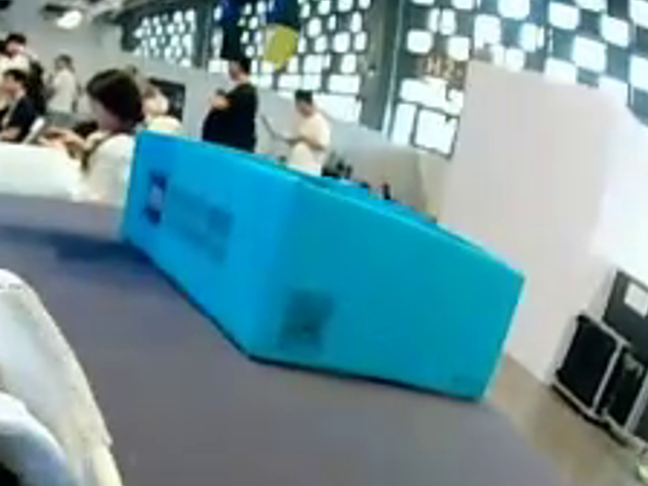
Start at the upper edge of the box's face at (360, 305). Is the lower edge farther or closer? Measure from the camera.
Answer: Farther
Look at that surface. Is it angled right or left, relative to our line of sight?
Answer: Right
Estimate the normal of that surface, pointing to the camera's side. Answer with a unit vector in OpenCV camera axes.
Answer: x=0.54, y=0.27, z=-0.80
